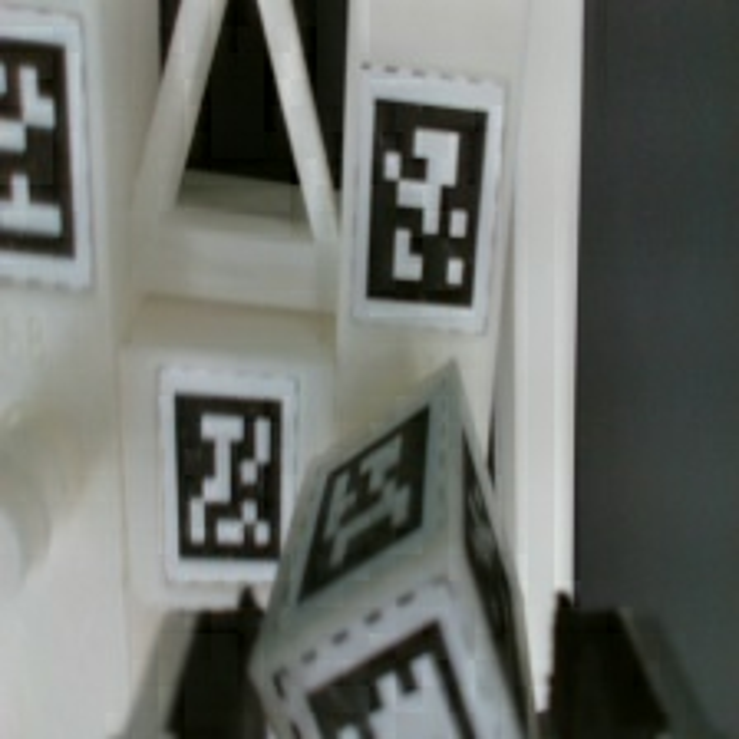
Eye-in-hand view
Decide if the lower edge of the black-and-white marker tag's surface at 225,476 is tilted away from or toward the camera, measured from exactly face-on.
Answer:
away from the camera
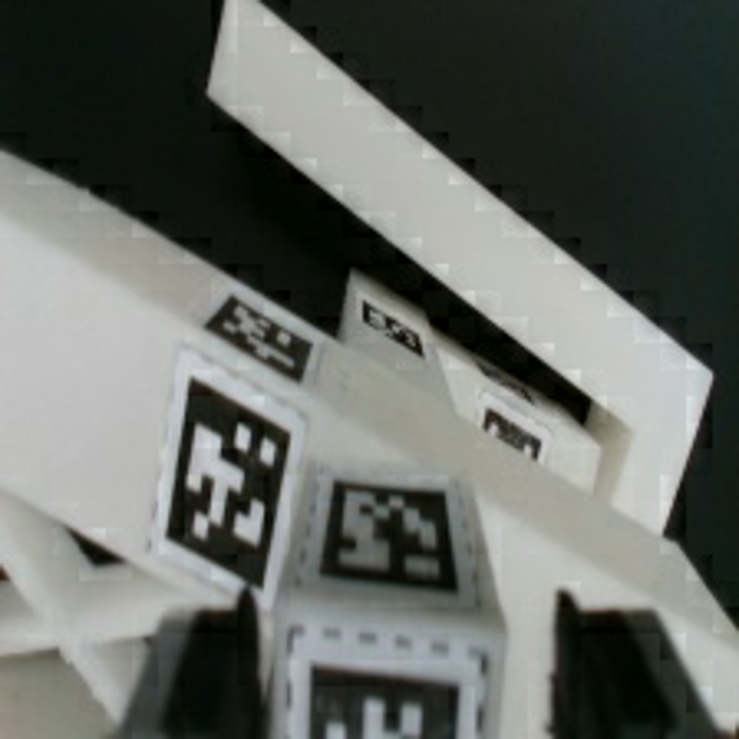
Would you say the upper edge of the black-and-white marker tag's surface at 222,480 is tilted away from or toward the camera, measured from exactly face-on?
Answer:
toward the camera
